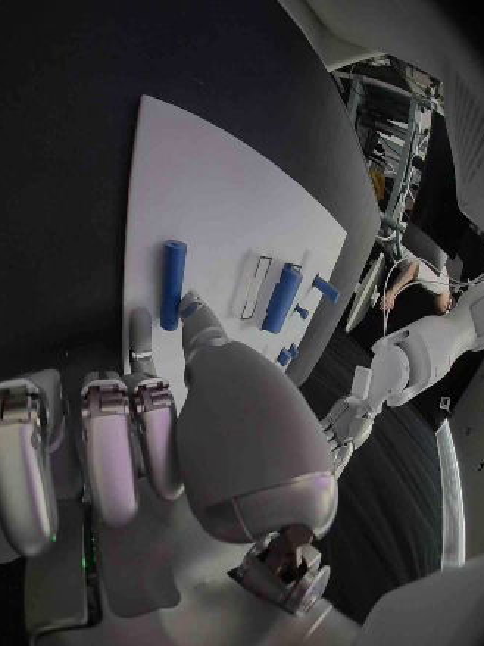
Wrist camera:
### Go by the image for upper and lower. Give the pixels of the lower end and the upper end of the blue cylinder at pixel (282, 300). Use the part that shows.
(268, 333) and (295, 266)

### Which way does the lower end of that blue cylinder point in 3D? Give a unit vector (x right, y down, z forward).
(-0.38, 0.83, 0.40)

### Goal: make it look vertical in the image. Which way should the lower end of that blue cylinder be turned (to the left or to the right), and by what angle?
Turn it right by 22 degrees

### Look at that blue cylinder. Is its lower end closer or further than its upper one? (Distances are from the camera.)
Further

